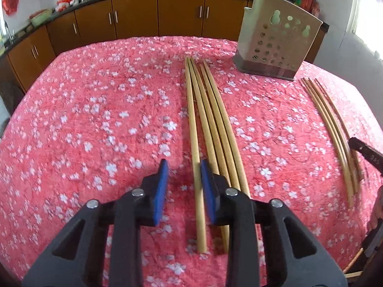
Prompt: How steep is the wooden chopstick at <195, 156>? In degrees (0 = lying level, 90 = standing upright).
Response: 1 deg

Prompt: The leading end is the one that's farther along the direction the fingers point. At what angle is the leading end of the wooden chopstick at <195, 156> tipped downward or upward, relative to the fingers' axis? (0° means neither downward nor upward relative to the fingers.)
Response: 39 deg upward

